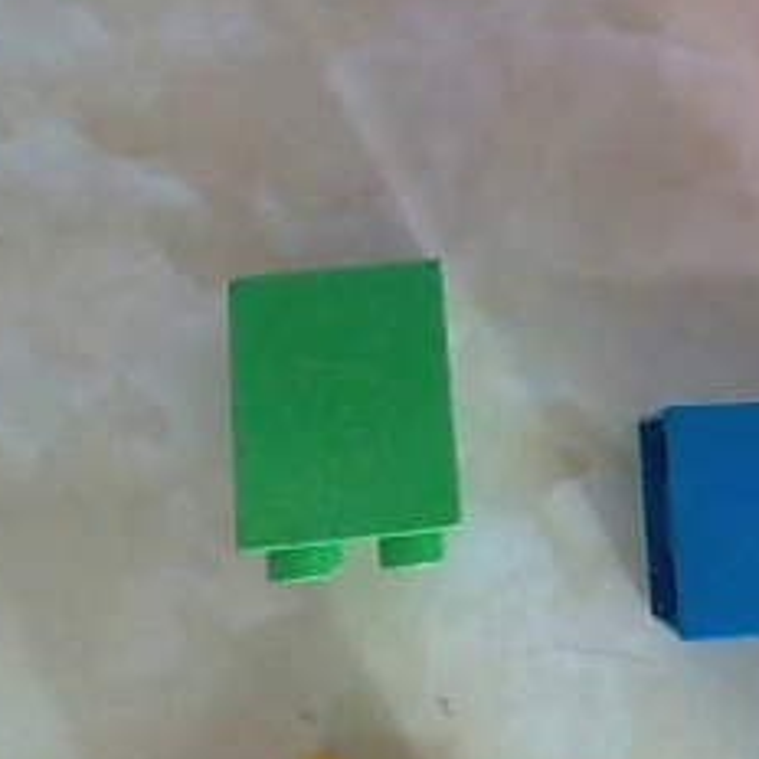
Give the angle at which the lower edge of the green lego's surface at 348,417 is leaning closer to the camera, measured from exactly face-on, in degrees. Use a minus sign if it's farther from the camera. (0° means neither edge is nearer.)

2

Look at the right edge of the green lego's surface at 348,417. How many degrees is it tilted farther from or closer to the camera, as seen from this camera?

6 degrees closer to the camera

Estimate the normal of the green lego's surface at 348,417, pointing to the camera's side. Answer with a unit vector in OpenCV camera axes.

(-0.09, -0.07, -0.99)

